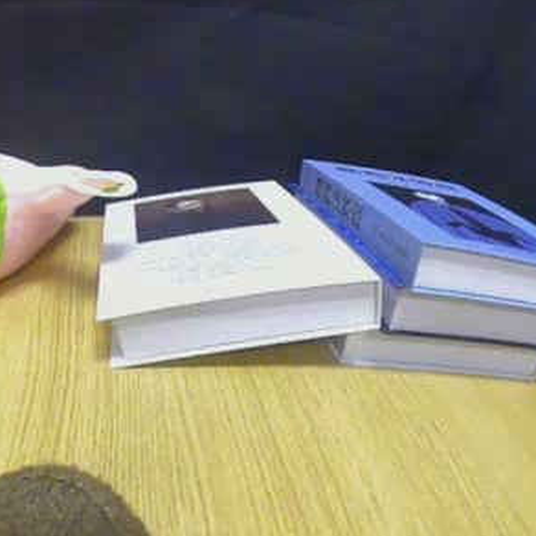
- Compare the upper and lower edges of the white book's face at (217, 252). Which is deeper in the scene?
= the upper edge
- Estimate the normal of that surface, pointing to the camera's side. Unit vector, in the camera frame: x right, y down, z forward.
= (-0.08, -0.91, -0.41)
